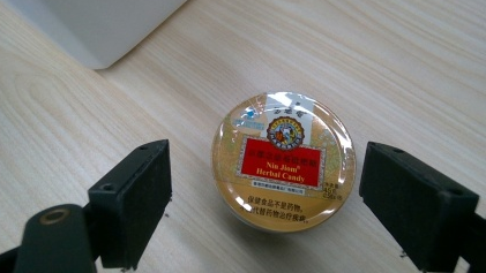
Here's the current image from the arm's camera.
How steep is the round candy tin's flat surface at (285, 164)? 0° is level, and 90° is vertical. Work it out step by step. Normal (right, down, forward): x=0.00, y=-0.32, z=-0.95
Up: x=-0.01, y=-0.31, z=-0.95
Result: 1 deg.
